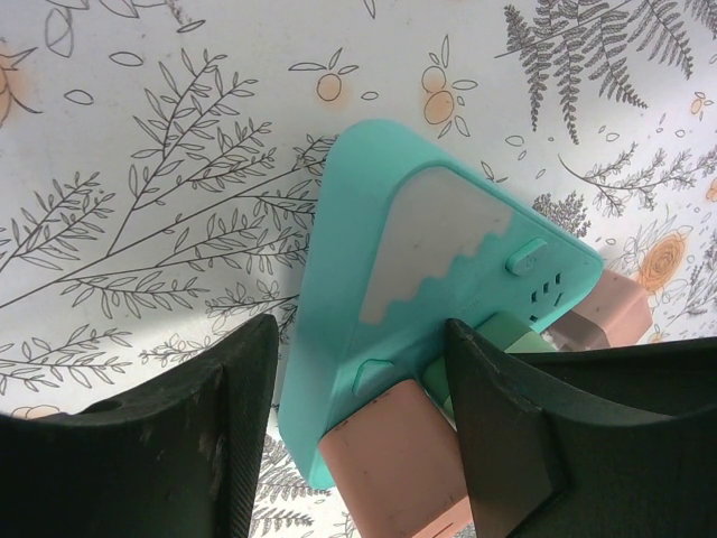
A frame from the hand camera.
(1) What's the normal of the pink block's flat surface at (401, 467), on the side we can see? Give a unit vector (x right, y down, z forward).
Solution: [-0.26, -0.59, -0.77]
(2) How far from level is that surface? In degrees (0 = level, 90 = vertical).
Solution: 74°
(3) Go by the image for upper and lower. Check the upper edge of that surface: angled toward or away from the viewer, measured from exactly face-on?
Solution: away
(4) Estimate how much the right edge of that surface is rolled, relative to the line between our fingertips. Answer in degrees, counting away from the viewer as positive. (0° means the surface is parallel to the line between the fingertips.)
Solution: -14
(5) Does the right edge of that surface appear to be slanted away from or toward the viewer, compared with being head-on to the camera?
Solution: toward
